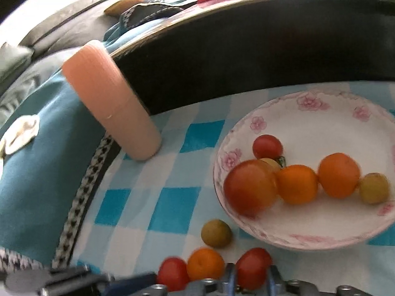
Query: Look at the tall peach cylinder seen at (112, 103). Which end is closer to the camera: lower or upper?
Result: Upper.
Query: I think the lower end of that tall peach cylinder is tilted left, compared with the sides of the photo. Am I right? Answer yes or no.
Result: No.
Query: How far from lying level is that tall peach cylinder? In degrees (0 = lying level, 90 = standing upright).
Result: 84°.
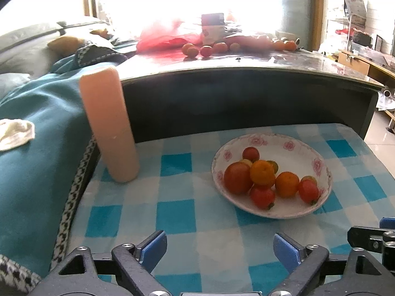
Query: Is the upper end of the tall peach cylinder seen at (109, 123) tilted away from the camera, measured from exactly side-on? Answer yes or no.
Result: No.
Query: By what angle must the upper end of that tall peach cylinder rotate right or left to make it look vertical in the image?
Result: Turn it right by 17°.
